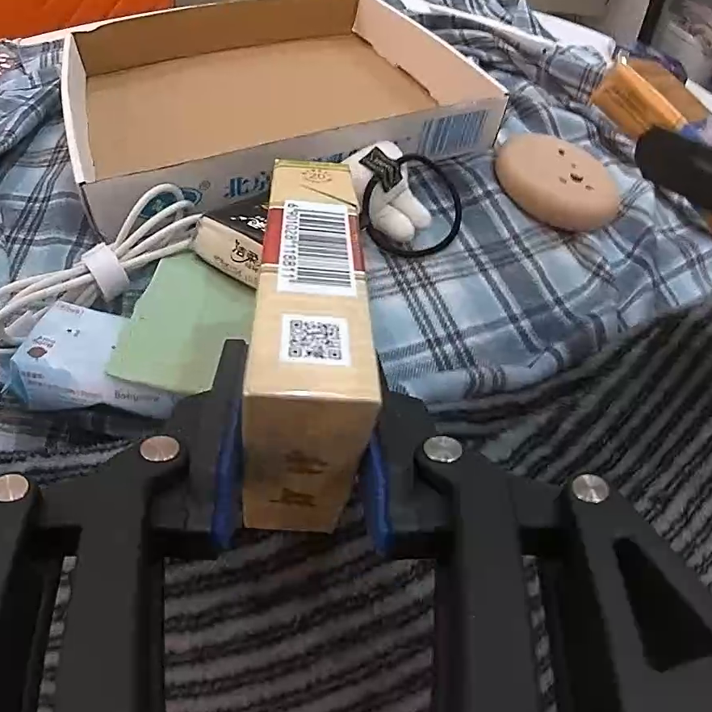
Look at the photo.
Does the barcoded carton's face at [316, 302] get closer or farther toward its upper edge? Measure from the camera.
farther

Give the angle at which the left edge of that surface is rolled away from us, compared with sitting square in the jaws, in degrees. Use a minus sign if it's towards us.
-4

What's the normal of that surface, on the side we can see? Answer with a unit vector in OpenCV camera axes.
x=0.16, y=-0.66, z=-0.73

